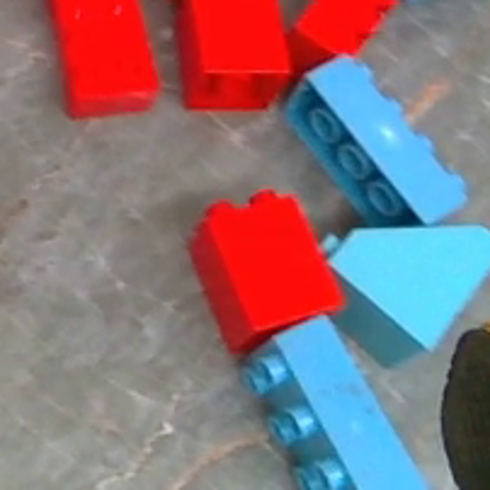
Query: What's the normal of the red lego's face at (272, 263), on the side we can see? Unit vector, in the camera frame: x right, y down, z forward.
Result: x=0.25, y=-0.33, z=-0.91
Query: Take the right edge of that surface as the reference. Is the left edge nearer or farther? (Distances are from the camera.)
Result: nearer
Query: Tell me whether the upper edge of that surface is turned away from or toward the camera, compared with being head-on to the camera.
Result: away from the camera
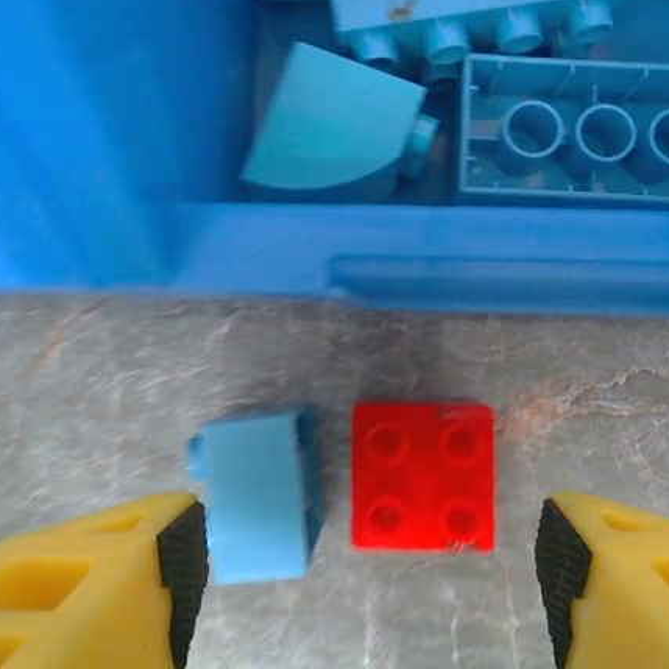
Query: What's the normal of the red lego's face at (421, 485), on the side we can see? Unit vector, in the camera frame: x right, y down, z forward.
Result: x=-0.08, y=0.04, z=-1.00
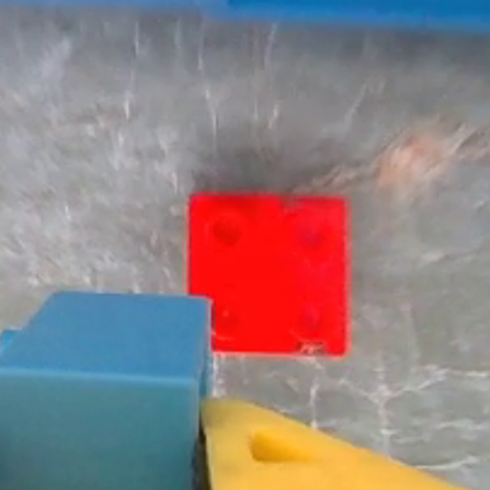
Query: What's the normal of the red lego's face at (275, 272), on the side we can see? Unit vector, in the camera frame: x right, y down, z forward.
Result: x=0.04, y=0.06, z=-1.00
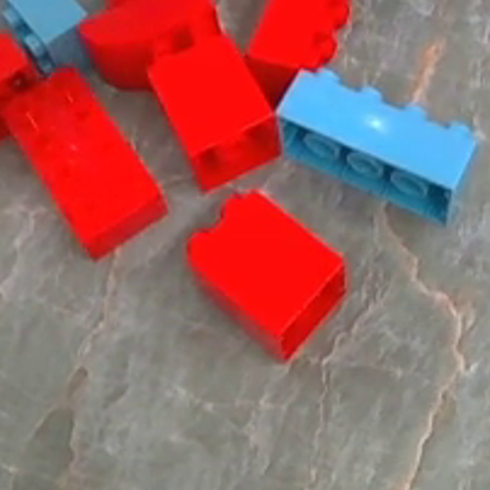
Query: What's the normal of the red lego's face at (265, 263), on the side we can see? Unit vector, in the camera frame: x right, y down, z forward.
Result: x=-0.11, y=-0.34, z=-0.93
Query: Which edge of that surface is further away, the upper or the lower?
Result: the upper edge
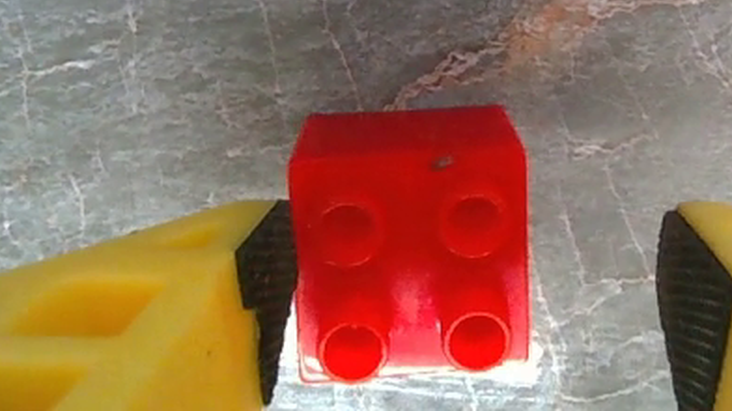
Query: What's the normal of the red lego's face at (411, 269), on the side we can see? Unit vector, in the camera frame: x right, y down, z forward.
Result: x=-0.07, y=0.42, z=-0.90
